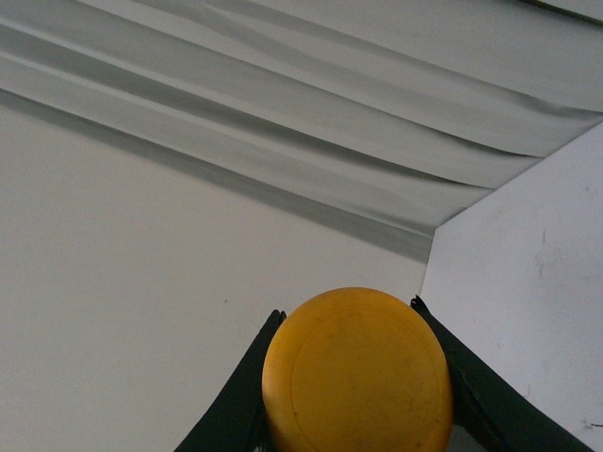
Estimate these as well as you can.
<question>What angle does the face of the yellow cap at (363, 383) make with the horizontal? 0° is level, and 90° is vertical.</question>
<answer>85°</answer>
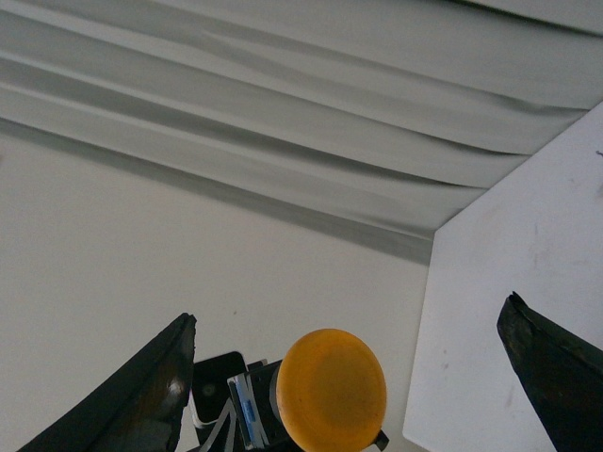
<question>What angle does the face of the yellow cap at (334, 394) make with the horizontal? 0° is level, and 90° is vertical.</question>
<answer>82°</answer>
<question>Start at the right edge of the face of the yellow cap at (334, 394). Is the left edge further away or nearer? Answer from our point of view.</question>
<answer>nearer</answer>
